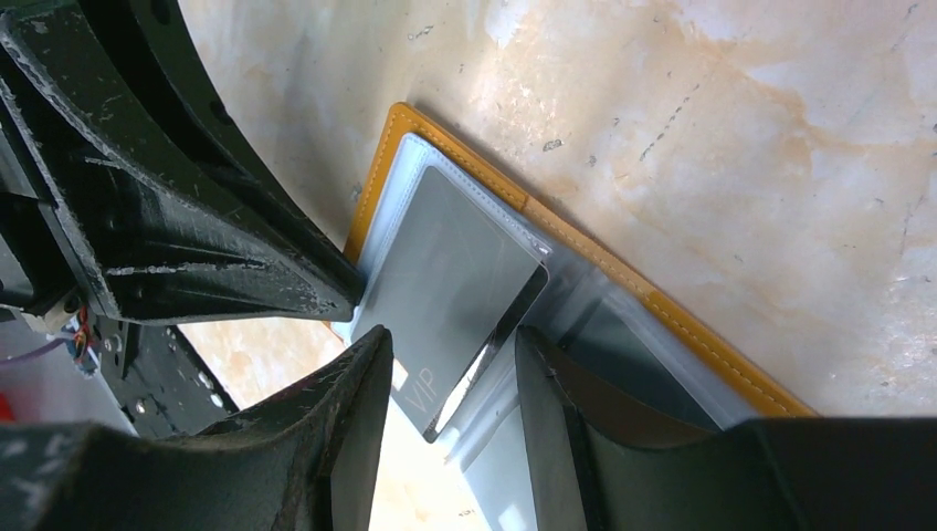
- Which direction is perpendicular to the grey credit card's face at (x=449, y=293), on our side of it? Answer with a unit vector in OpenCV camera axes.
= [-0.59, 0.14, -0.80]
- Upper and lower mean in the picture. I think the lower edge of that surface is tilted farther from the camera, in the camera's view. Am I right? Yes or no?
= Yes.
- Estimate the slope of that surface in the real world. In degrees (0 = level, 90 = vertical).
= 1°.
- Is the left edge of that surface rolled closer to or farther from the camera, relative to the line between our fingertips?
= Farther from the camera.
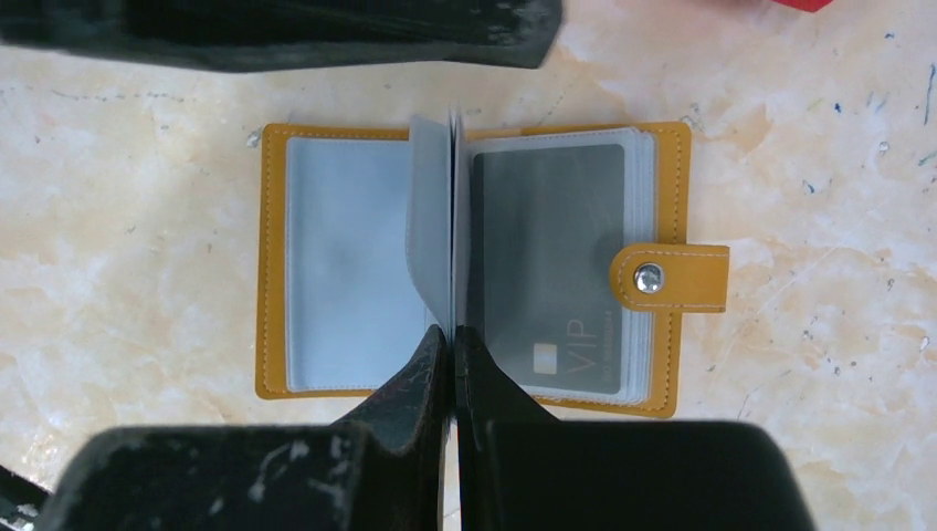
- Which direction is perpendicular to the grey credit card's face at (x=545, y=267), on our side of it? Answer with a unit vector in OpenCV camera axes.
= [-0.34, 0.00, -0.94]
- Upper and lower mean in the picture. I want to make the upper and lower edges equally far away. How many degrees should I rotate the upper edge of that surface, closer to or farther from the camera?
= 0°.
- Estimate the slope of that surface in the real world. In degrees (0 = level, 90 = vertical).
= 22°.
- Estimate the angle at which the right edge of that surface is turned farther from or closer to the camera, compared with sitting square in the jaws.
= 21° closer to the camera.
